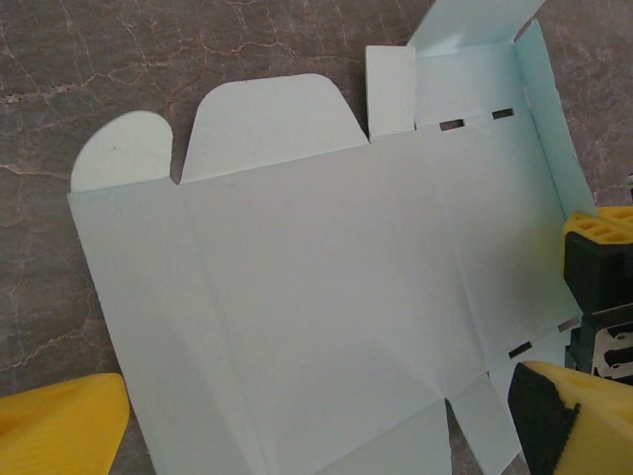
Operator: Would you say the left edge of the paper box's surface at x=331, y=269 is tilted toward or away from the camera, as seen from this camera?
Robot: Toward.
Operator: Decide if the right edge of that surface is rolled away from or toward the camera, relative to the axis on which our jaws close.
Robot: Away.
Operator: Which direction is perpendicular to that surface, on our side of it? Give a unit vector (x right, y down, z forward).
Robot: x=0.46, y=-0.10, z=-0.88
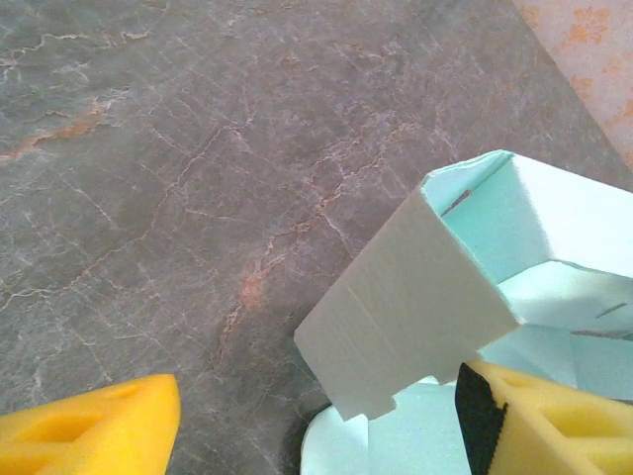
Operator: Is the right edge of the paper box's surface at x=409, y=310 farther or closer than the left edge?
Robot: Closer.
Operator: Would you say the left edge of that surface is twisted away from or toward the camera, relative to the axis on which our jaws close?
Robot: Away.
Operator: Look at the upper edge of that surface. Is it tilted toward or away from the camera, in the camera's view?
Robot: Toward.
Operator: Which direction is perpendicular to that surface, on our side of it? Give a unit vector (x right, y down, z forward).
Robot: x=-0.78, y=0.24, z=-0.58
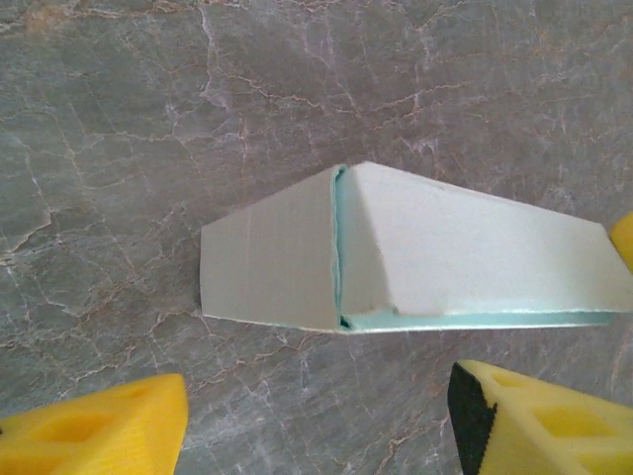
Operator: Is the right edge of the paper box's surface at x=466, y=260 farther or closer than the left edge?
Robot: Farther.
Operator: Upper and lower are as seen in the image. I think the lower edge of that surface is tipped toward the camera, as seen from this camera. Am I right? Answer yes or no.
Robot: Yes.
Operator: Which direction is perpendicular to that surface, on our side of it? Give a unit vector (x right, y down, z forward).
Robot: x=0.56, y=-0.35, z=-0.75
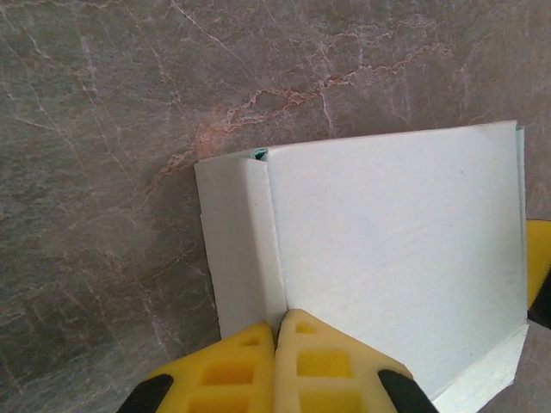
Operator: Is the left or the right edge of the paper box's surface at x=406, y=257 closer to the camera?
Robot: Left.
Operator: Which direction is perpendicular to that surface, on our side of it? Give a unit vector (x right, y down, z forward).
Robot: x=0.54, y=0.04, z=-0.84
